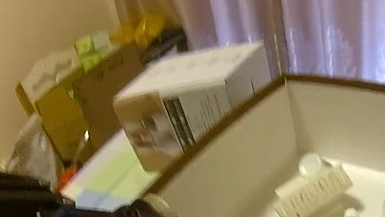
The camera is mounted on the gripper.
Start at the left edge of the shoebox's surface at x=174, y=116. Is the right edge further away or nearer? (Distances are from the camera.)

nearer

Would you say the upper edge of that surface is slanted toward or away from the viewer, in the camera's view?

toward

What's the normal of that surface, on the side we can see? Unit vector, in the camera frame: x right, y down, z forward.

[-0.45, 0.49, -0.75]

